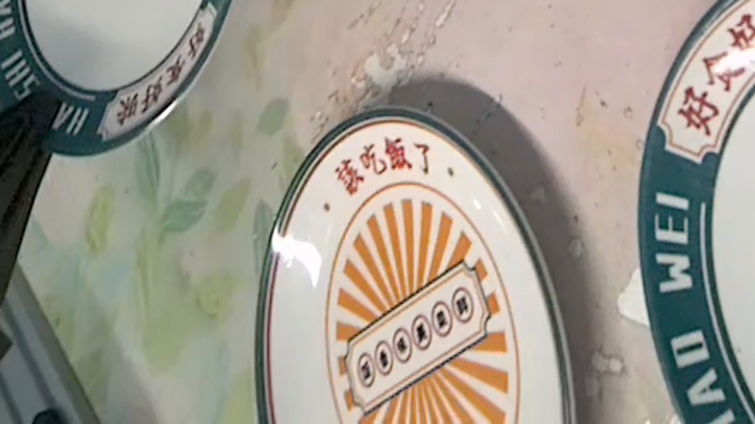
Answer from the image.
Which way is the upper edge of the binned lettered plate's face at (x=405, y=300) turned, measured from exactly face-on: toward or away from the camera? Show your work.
Normal (right, down, forward): [-0.71, 0.12, -0.70]
Result: Toward.
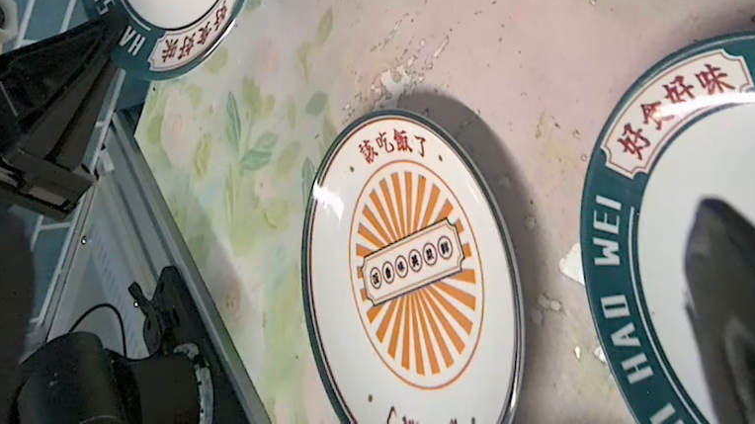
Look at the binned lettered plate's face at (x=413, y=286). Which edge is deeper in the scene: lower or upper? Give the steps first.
Normal (right, down, forward): [-0.72, 0.09, -0.69]
Result: Lower.
